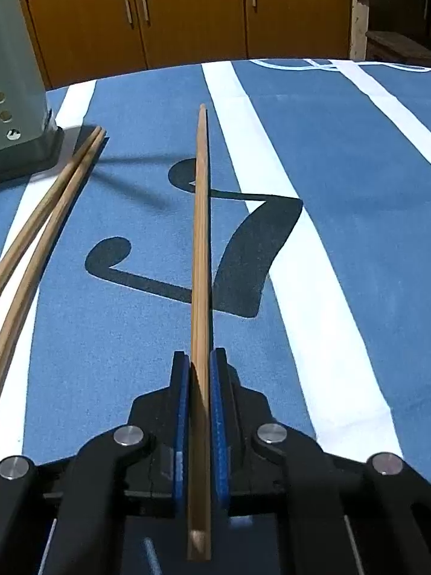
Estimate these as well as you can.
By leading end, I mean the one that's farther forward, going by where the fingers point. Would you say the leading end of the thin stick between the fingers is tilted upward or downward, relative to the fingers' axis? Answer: Up
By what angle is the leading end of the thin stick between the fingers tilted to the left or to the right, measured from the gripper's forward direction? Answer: Right by 1°
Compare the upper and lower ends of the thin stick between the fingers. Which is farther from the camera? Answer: Upper
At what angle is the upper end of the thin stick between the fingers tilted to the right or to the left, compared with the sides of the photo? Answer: Right by 1°
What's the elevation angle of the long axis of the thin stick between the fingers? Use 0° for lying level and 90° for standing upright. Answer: 0°
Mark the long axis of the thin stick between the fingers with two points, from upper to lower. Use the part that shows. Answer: (x=203, y=105) and (x=198, y=560)
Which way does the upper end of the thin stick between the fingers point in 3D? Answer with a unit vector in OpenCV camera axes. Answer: [-0.02, -0.80, 0.60]
